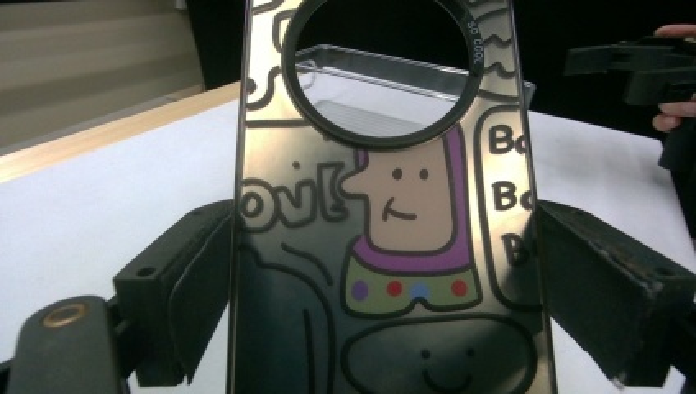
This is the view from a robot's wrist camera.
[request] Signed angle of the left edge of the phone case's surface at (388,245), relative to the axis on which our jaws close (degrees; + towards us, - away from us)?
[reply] 0
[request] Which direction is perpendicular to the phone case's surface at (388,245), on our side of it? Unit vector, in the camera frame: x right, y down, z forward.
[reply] (0.00, -0.19, -0.98)
